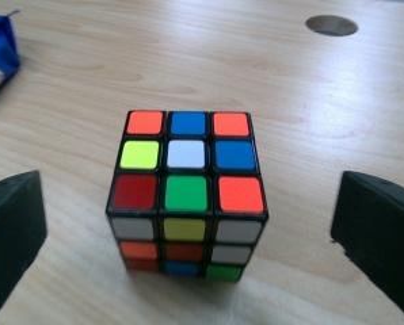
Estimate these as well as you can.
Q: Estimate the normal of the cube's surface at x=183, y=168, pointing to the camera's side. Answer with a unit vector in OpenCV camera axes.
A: [0.04, -0.64, -0.76]
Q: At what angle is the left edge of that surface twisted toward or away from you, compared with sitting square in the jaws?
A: 4 degrees away
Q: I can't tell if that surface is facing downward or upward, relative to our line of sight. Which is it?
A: up
